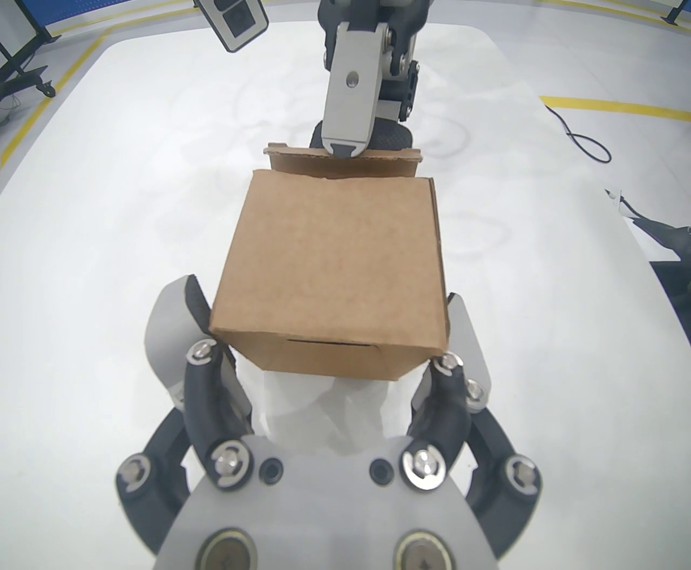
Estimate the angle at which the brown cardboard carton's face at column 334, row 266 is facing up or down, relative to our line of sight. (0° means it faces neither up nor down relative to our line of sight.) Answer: 33 degrees up
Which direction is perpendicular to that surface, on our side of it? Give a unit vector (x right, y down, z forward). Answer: x=0.06, y=-0.48, z=-0.88
